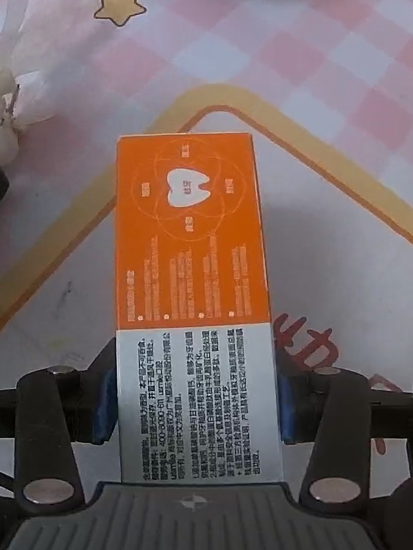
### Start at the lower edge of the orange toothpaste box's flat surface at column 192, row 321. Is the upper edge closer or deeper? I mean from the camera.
deeper

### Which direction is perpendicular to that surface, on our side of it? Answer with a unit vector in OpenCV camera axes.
x=0.02, y=-0.26, z=-0.97

